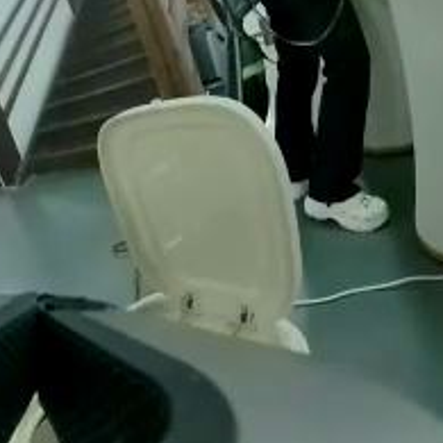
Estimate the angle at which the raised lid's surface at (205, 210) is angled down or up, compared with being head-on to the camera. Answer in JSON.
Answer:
{"direction": "down", "degrees": 34}
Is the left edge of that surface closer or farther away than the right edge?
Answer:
farther away
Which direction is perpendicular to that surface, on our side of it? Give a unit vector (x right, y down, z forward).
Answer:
(-0.37, 0.54, -0.76)
